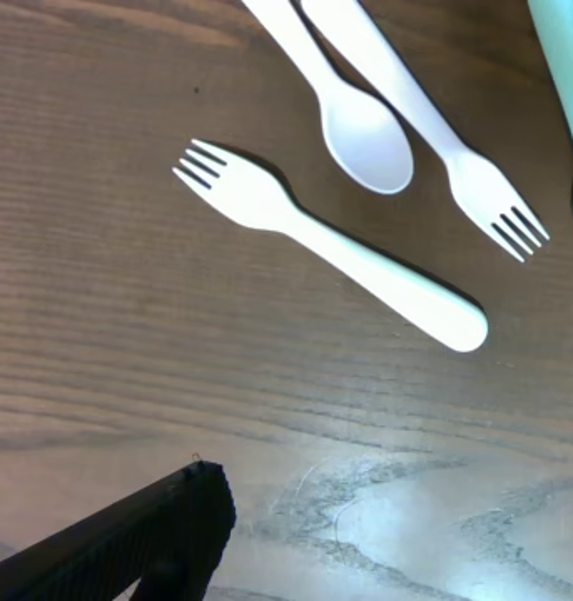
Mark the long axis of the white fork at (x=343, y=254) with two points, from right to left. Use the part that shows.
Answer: (x=484, y=340) and (x=182, y=154)
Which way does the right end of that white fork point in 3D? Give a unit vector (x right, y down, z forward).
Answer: [0.83, 0.53, -0.20]
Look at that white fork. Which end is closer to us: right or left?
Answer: Right
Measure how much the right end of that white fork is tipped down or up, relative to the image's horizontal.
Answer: Down by 32 degrees
